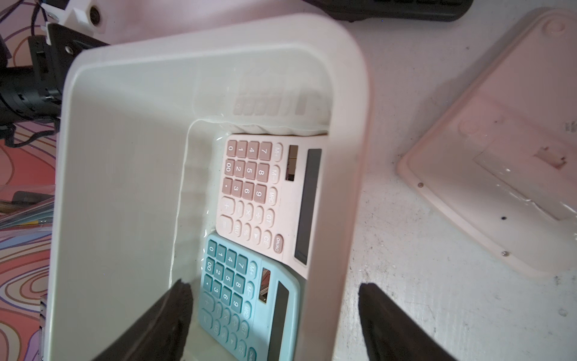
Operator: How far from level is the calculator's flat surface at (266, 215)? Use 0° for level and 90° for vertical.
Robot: 6°.
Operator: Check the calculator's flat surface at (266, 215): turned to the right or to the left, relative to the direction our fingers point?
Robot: Left.
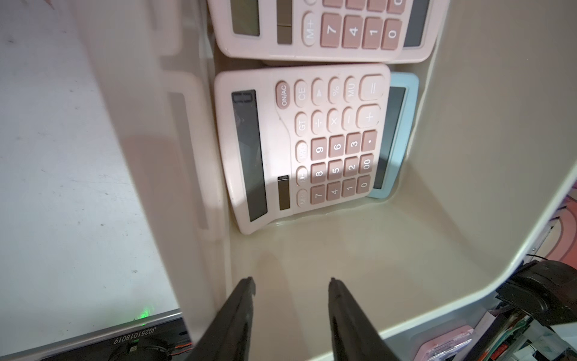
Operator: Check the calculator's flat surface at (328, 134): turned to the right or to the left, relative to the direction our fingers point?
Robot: Right.
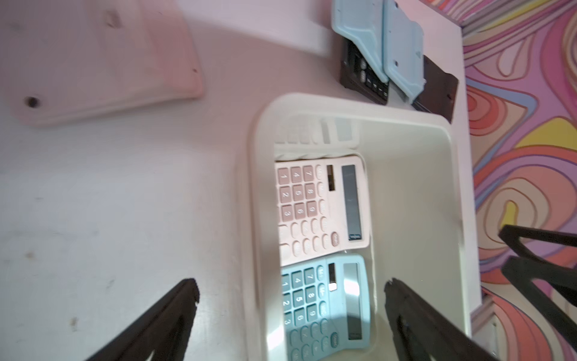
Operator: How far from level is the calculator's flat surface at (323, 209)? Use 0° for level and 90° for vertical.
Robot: 5°.
